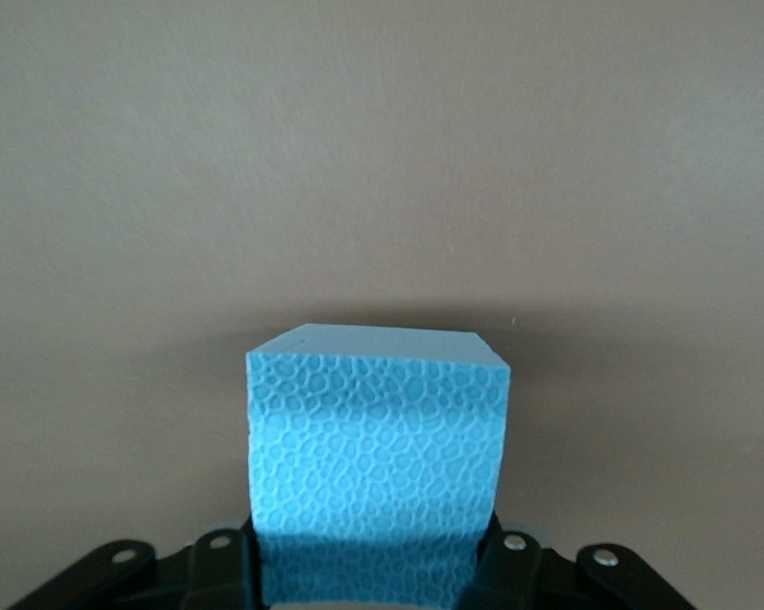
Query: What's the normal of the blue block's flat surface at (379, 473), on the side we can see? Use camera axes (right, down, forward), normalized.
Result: [0.00, 0.19, -0.98]
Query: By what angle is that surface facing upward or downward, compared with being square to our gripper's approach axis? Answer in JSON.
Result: {"direction": "down", "degrees": 7}
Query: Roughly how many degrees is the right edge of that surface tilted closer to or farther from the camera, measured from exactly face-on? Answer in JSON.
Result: {"direction": "none", "degrees": 0}
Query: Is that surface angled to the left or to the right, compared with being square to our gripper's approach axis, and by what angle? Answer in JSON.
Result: {"direction": "right", "degrees": 3}
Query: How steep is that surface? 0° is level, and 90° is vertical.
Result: 4 deg
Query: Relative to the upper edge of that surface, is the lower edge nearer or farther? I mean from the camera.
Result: farther
